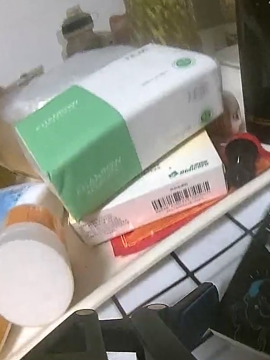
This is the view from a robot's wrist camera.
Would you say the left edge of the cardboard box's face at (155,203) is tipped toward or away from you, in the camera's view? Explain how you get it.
Normal (right, down, forward): (0.11, 0.49, -0.86)
Result: Toward
